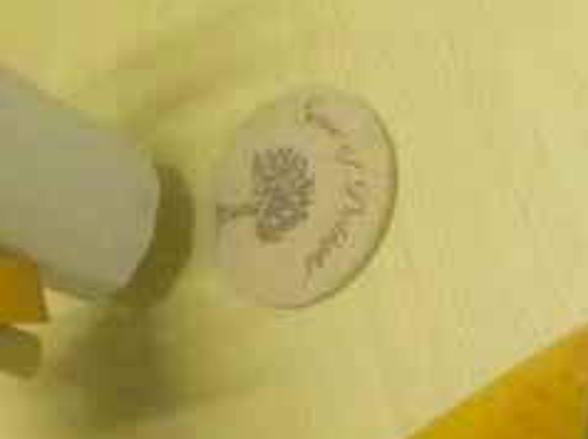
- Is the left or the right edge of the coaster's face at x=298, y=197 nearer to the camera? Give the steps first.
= Normal (right, down, forward): (-0.64, -0.27, -0.72)
Result: Right
